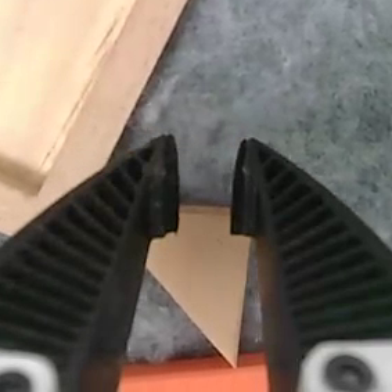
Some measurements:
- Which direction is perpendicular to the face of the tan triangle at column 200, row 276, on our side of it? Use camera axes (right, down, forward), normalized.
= (0.05, 0.27, -0.96)
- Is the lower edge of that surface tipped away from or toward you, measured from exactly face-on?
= away from me
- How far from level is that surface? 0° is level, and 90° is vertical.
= 4°
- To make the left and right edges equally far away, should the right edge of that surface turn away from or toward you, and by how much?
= turn it toward me by 3°
